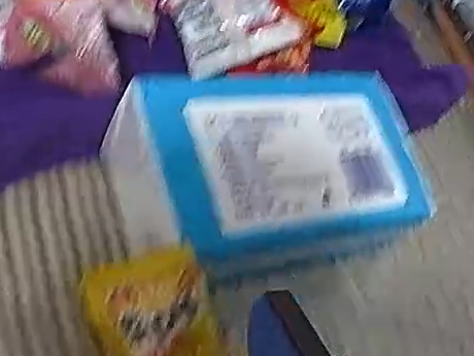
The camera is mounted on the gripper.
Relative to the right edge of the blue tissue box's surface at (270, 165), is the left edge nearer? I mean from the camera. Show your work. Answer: Normal (right, down, forward): (0.45, -0.44, -0.78)
Result: yes
